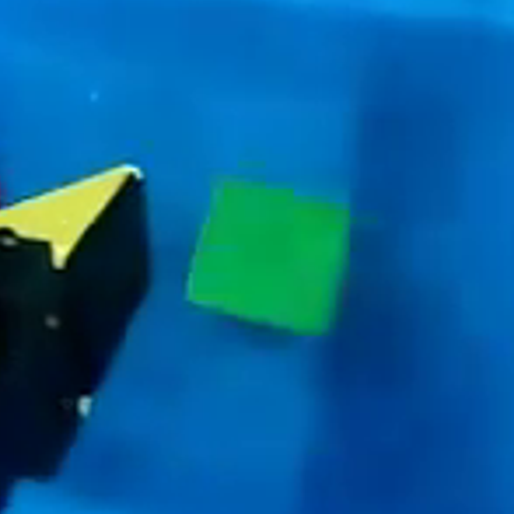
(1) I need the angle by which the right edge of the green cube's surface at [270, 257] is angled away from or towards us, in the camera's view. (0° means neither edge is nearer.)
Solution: 4 degrees towards.
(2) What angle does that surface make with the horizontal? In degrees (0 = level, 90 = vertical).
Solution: 1 degree.
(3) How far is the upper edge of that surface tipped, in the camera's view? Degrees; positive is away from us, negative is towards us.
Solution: 7
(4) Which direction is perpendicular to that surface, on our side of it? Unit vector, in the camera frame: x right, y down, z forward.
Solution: [-0.09, -0.11, -0.99]
